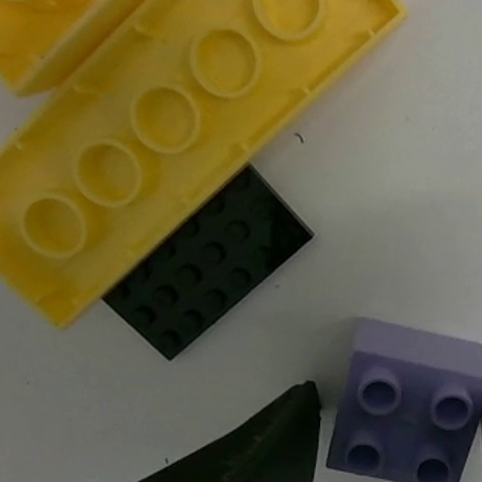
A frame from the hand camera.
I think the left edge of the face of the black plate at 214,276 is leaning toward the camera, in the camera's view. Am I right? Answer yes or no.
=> No
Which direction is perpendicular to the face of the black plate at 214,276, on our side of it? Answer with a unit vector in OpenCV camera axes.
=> x=-0.20, y=0.26, z=-0.94
